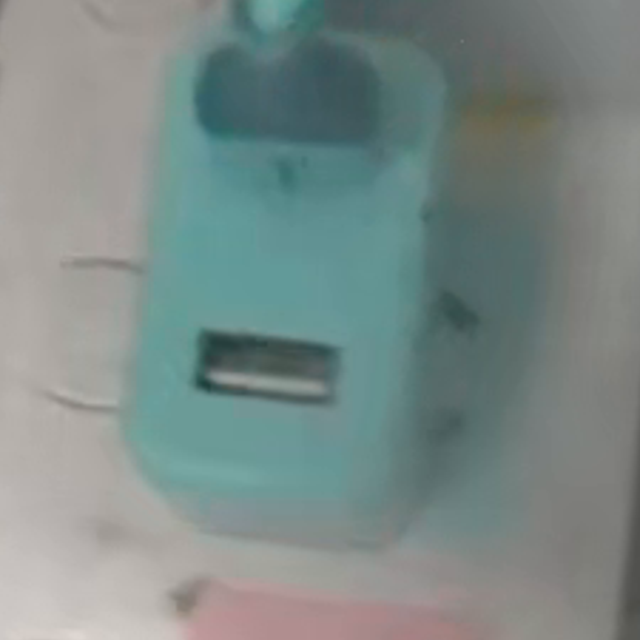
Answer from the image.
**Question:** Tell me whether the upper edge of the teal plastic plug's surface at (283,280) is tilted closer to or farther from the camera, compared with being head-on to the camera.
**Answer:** farther from the camera

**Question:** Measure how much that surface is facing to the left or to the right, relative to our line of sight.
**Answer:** 5 deg to the left

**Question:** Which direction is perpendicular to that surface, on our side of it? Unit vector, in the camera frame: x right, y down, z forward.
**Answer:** x=-0.07, y=-0.16, z=-0.99

